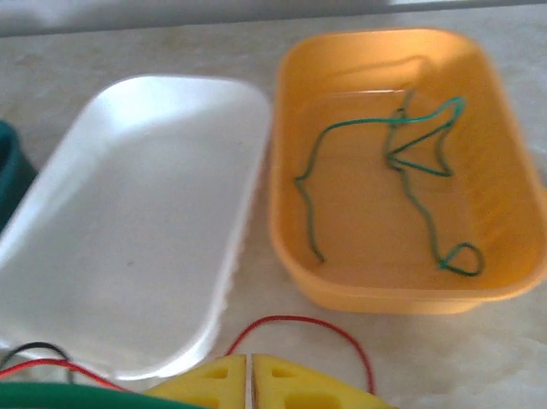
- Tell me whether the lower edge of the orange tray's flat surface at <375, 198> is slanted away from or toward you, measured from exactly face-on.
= Toward me
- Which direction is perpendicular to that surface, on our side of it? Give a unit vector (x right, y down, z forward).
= (-0.06, -0.56, -0.83)
